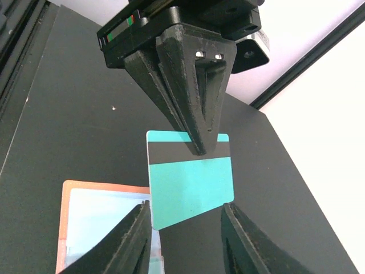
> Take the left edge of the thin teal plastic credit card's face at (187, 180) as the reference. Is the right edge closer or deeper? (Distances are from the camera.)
Deeper.
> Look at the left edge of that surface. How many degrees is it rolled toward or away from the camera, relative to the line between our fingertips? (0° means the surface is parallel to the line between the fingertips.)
Toward the camera by 46 degrees.
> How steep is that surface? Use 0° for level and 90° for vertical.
28 degrees.
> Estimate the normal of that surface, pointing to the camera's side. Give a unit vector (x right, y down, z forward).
[0.71, -0.15, -0.69]
